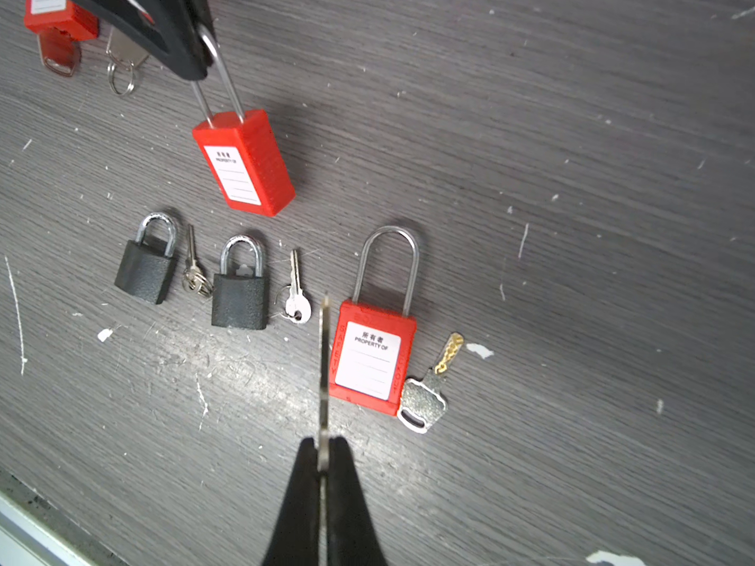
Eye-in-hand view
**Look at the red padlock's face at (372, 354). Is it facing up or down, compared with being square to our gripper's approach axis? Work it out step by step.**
Normal (right, down, forward): (-0.07, 0.06, -1.00)
Fingers: (-0.14, -0.52, 0.84)
Result: up

